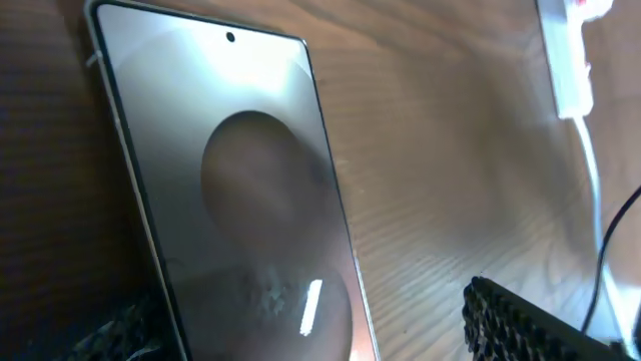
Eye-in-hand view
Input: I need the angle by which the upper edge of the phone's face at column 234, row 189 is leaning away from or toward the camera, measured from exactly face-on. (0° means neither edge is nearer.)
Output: 6 degrees away
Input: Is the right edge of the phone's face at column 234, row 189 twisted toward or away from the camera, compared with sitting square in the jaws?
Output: away
